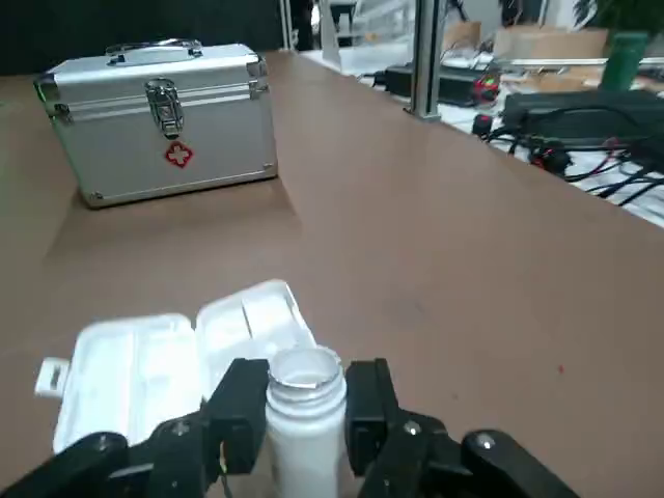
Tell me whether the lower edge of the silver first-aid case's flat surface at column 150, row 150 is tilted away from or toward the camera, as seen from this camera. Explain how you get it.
Normal (right, down, forward): [0.31, 0.51, -0.80]
Result: Away.
